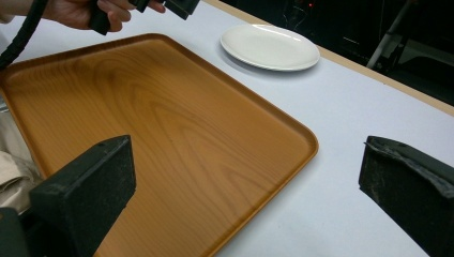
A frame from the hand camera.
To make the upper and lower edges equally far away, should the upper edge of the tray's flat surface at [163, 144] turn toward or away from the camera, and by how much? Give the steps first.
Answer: Normal (right, down, forward): x=0.11, y=-0.71, z=-0.70
Result: Turn it 41° toward the camera
